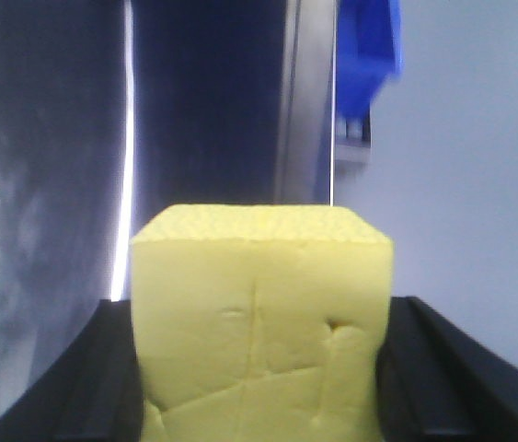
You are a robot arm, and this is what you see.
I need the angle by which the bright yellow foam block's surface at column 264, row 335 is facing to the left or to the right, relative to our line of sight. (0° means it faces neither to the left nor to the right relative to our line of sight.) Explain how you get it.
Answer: Normal (right, down, forward): [0.08, 0.21, -0.98]
Result: 6 deg right
